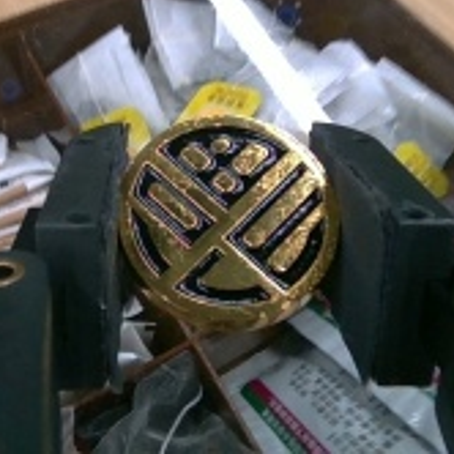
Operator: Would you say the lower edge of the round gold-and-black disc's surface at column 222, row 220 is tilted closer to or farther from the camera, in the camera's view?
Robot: closer
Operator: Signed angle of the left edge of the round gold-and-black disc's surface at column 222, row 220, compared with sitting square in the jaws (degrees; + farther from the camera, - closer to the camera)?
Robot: 2
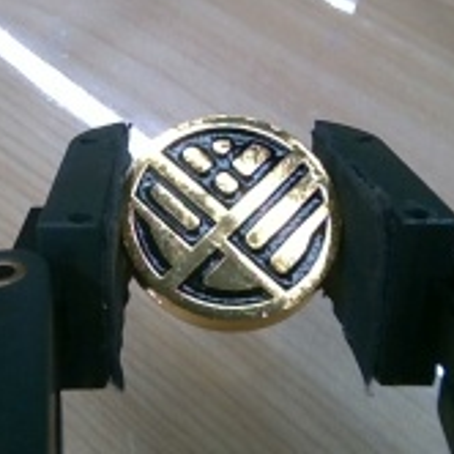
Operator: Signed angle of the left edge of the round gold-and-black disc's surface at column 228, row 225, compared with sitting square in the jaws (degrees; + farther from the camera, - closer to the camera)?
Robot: 5
